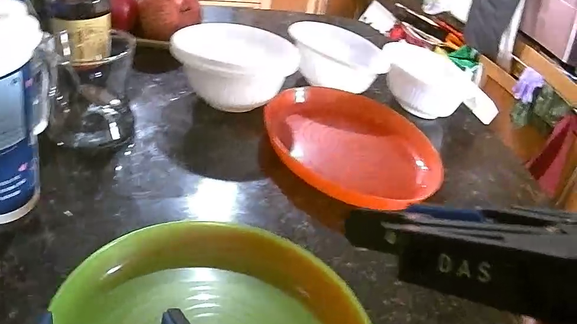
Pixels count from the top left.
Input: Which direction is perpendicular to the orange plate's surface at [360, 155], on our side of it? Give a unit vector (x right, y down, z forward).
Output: [0.24, -0.77, -0.59]
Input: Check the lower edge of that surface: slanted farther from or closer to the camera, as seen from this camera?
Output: closer to the camera
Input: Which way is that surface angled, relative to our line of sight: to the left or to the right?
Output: to the right
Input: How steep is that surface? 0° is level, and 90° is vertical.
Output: 3°
